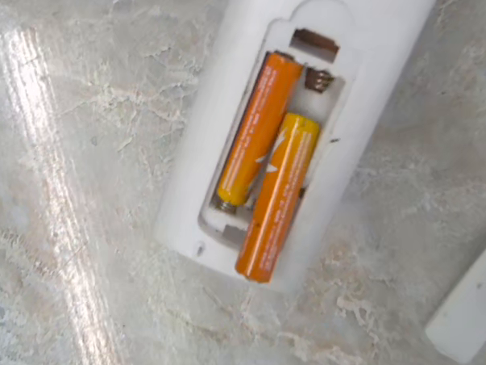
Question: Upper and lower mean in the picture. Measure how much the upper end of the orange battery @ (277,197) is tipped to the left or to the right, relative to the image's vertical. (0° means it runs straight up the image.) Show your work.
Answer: Ends: upper (301,116); lower (253,280)
Result: right by 16°

